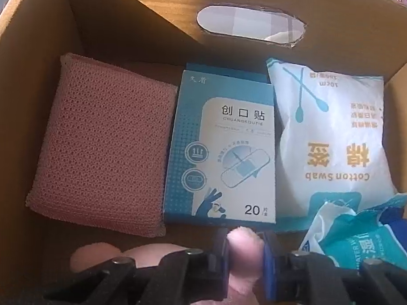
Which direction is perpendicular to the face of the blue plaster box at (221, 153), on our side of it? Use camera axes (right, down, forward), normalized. x=0.11, y=-0.41, z=-0.90
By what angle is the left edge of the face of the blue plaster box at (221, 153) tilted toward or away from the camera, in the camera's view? 10 degrees toward.
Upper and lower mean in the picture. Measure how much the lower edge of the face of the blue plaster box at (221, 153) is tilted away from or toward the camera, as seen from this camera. 25 degrees toward.
